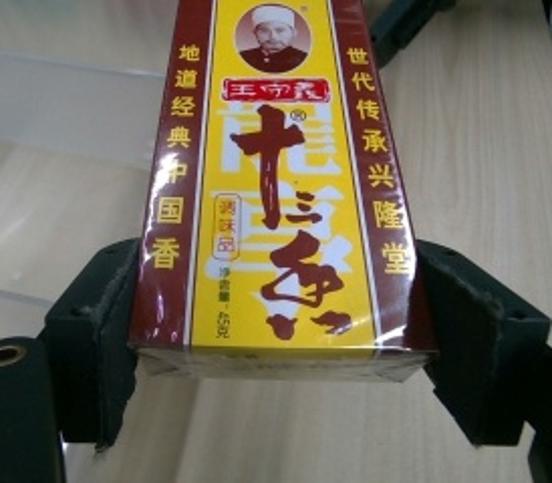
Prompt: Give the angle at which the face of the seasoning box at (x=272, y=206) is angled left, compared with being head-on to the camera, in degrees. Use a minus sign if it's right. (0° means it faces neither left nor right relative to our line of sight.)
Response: -5

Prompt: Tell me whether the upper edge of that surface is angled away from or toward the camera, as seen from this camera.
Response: away from the camera

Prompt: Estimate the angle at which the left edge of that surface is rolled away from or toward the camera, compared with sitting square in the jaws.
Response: 0 deg

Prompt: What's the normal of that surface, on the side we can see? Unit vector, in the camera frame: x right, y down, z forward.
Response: (0.08, -0.48, -0.87)

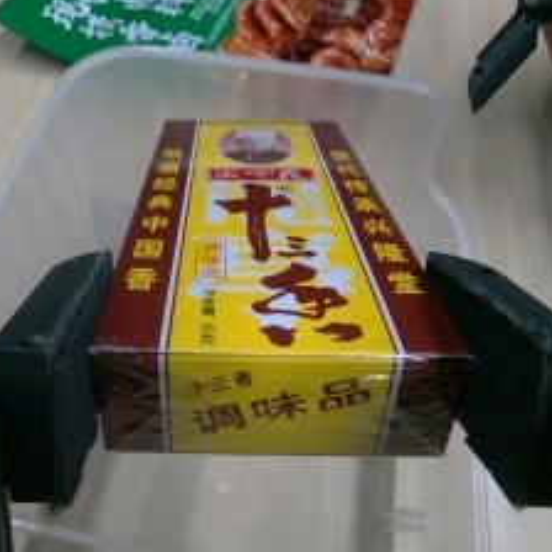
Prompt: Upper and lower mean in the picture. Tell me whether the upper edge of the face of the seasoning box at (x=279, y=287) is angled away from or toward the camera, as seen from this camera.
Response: away from the camera

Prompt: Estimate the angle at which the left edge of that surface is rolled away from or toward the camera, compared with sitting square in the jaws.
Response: 1 deg toward the camera

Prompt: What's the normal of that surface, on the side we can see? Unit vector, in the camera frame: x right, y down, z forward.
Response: (0.08, -0.81, -0.58)

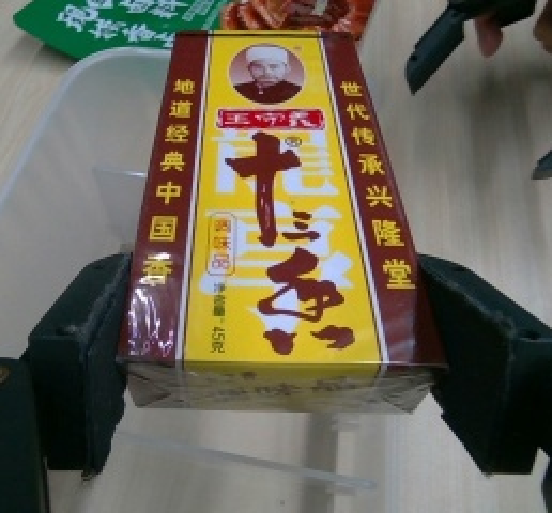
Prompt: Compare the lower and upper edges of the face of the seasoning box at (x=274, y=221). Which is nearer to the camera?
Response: the lower edge

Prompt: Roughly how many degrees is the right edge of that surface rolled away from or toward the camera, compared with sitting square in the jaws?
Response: 0 deg

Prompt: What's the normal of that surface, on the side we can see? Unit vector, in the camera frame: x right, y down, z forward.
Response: (0.08, -0.59, -0.80)

